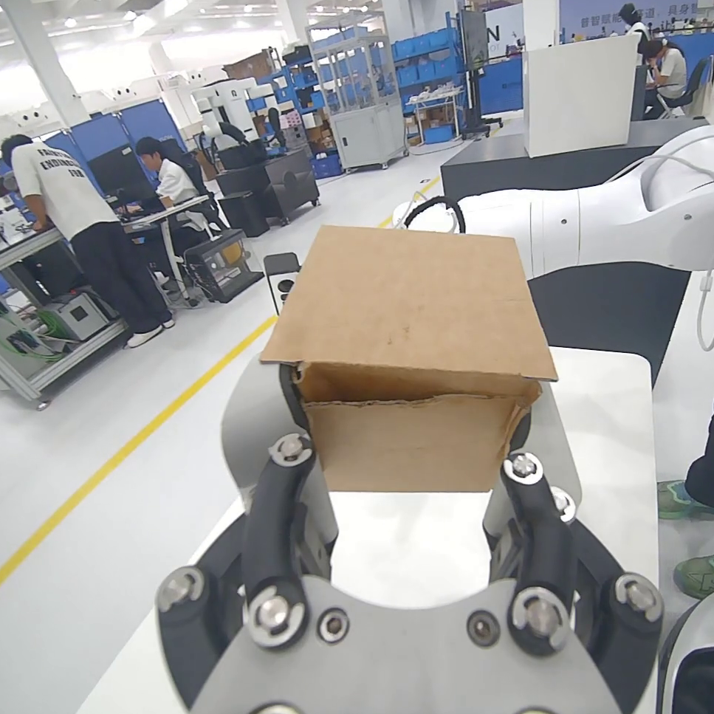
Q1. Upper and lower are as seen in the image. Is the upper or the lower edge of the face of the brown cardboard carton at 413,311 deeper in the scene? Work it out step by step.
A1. Normal (right, down, forward): x=-0.07, y=-0.68, z=-0.73
Result: upper

